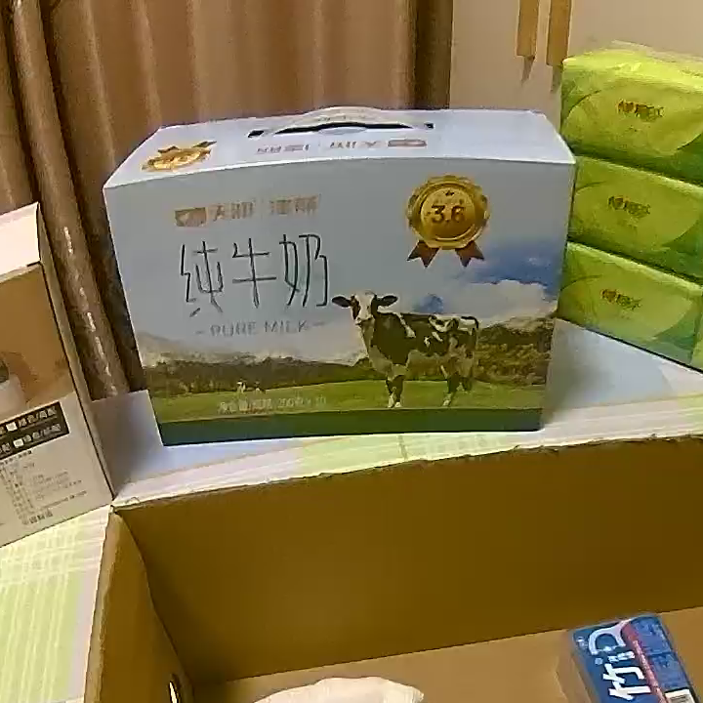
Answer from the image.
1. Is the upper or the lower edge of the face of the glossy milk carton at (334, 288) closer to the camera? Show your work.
Normal (right, down, forward): [-0.03, 0.51, -0.86]
Result: the upper edge
